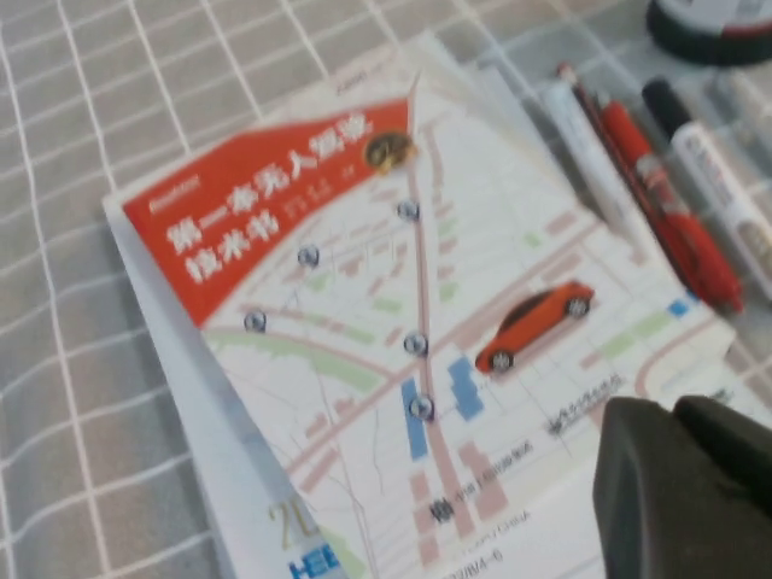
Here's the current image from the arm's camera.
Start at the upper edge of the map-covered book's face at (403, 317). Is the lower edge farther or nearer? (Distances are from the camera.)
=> Nearer
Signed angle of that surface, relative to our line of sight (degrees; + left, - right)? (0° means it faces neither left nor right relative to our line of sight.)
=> 11
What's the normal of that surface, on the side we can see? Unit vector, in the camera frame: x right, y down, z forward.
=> x=-0.20, y=-0.49, z=-0.85
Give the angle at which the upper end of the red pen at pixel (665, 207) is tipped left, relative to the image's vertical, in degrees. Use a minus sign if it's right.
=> 29
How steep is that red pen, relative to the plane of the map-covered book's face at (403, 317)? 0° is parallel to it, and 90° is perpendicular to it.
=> 1°
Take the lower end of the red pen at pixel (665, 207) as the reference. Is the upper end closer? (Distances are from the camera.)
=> No
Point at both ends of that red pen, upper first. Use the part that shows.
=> (606, 99) and (726, 317)
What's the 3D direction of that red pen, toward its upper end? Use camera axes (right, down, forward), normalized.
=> x=-0.23, y=-0.83, z=0.51
